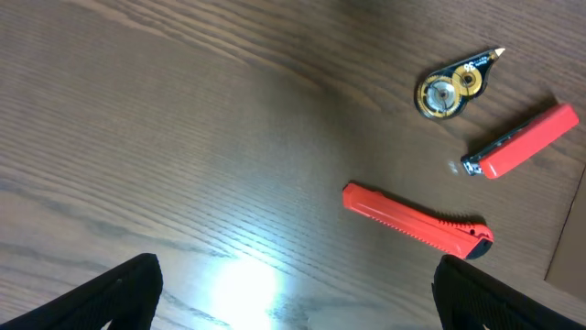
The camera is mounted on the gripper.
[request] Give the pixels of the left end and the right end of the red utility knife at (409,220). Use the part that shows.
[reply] (342,192) and (488,253)
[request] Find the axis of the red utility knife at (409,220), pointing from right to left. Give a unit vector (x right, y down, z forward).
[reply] x=-0.92, y=-0.39, z=0.05
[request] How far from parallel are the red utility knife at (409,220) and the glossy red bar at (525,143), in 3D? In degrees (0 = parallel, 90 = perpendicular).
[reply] 56 deg
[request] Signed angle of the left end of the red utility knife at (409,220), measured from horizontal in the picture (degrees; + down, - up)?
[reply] -23
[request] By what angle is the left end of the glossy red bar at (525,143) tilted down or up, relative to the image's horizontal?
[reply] 36 deg down
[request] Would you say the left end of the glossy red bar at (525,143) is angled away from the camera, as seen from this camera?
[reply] no
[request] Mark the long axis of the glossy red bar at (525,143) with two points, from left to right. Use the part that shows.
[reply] (484,173) and (574,108)
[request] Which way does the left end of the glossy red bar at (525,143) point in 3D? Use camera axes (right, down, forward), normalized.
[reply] x=-0.83, y=0.54, z=-0.10
